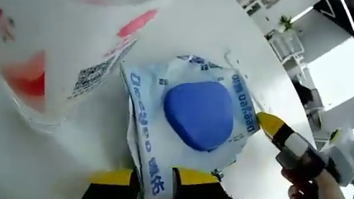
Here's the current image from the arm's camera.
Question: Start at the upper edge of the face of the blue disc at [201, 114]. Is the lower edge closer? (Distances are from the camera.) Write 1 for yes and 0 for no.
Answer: 1

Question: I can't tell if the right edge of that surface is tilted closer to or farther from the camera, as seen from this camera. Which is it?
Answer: farther from the camera

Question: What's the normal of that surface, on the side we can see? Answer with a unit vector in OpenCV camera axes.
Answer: x=0.61, y=-0.38, z=-0.70

